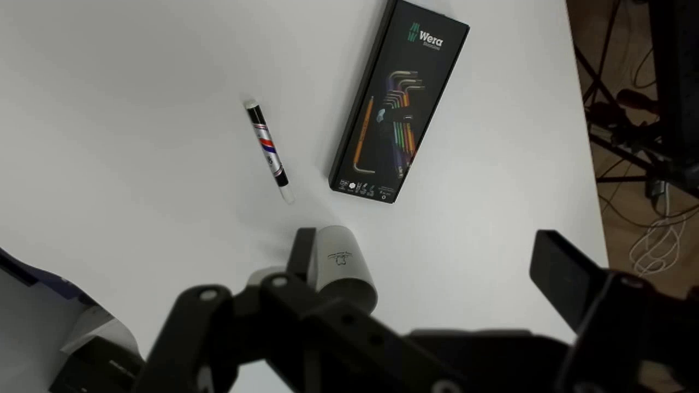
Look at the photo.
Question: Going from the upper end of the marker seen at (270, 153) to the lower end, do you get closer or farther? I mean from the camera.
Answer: farther

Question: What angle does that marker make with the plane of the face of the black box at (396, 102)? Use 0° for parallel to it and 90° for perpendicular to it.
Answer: 2 degrees

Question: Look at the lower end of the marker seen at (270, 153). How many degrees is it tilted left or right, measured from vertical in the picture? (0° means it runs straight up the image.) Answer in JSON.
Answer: {"direction": "right", "degrees": 22}

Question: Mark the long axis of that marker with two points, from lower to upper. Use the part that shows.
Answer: (291, 203) and (249, 100)

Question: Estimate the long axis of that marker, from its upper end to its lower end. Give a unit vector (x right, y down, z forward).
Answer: x=0.25, y=0.81, z=0.53

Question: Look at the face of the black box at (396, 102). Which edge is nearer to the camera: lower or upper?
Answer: upper

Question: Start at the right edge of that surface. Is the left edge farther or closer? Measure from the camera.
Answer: closer

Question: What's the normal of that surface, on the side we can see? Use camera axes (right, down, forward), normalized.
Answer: x=0.14, y=0.48, z=-0.87

